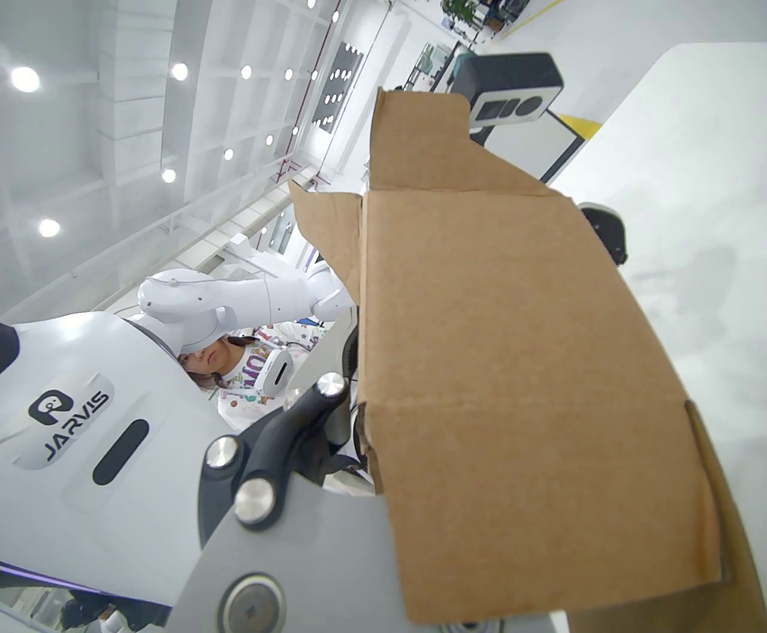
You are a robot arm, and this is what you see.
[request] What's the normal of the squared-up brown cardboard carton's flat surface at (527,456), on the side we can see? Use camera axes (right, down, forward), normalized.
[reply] (0.04, -0.43, -0.90)
